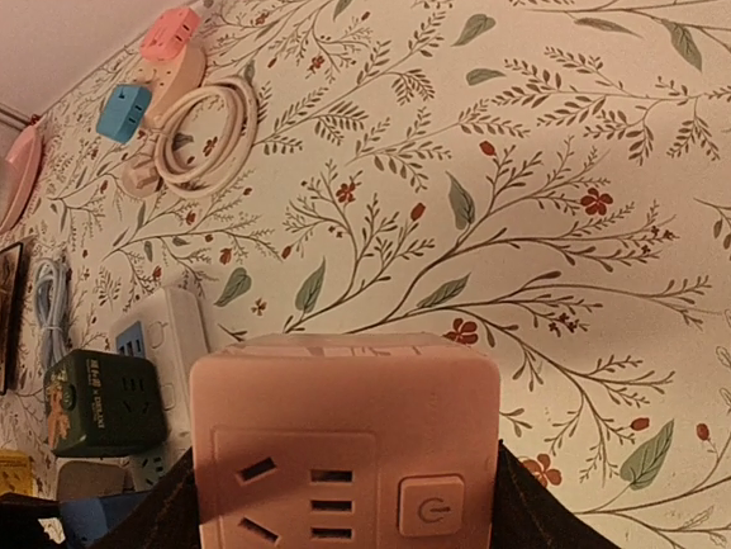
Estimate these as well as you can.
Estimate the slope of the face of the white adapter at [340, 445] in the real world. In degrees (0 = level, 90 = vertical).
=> 30 deg
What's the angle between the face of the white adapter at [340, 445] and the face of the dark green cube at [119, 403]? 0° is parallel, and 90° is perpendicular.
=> 66 deg
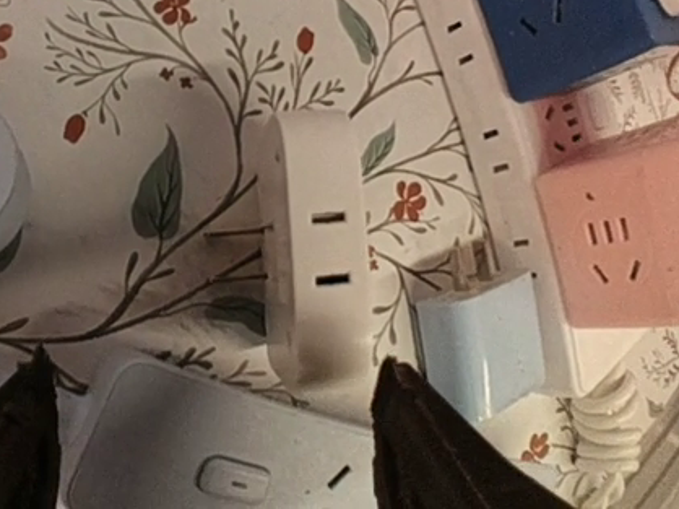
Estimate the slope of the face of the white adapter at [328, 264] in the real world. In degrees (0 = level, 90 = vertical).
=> 16 deg
